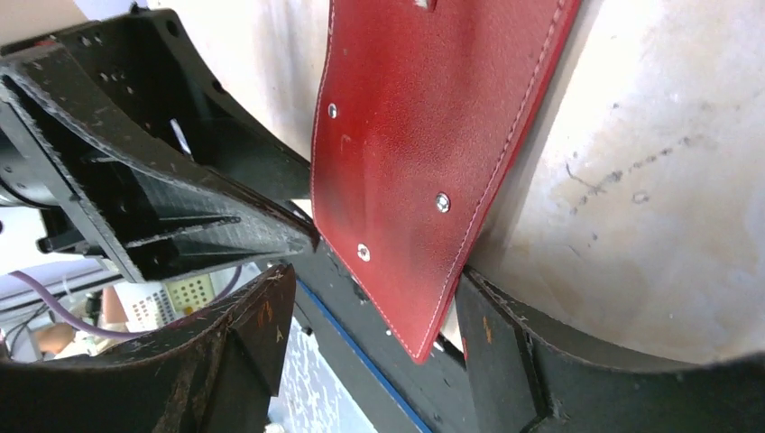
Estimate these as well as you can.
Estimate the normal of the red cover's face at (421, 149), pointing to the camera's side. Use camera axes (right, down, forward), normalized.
x=-0.78, y=0.25, z=-0.57
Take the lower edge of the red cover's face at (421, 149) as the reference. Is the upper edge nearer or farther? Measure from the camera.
nearer
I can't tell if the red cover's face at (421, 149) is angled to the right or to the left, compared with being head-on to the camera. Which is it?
left
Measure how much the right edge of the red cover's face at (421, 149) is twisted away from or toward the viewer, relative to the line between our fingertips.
toward by 52°
